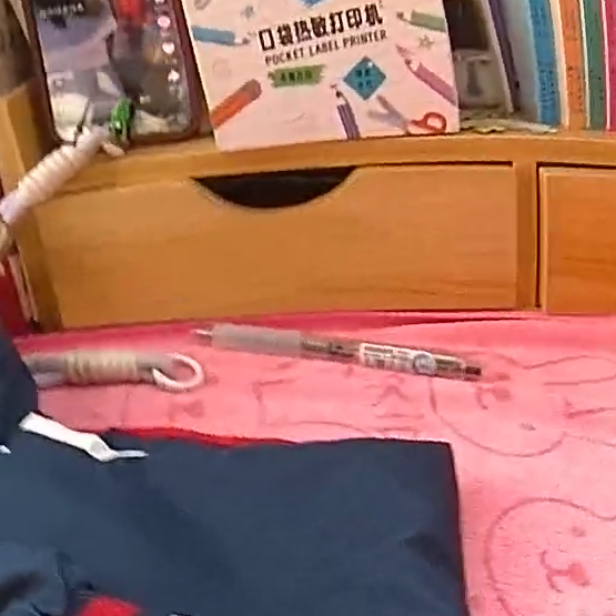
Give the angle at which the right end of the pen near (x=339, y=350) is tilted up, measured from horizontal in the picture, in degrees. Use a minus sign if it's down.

-8

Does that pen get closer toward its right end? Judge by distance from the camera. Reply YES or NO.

YES

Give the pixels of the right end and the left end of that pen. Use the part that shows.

(x=482, y=371) and (x=194, y=332)

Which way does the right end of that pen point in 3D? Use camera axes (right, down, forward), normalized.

(0.96, 0.08, -0.27)

